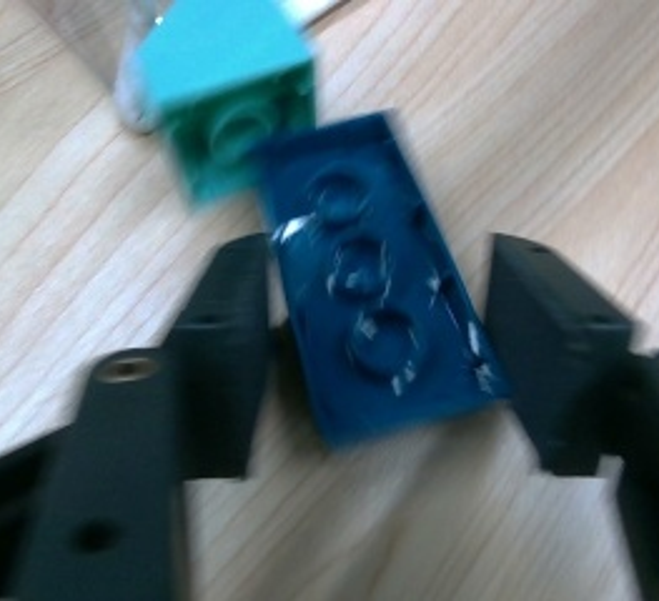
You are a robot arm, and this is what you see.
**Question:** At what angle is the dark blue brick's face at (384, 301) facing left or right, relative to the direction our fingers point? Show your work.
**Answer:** Normal (right, down, forward): (-0.03, -0.33, -0.94)
Fingers: (0.03, -0.30, 0.95)
Result: 0°

